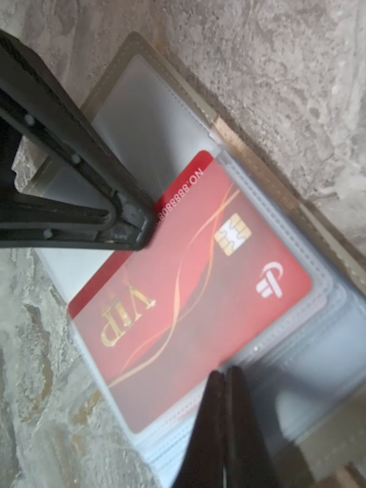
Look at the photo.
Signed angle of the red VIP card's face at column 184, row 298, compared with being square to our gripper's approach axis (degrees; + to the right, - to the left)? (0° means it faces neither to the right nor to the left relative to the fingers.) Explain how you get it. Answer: Normal (right, down, forward): (-0.50, 0.01, -0.86)
Fingers: (0.10, -0.53, 0.84)
Result: -27
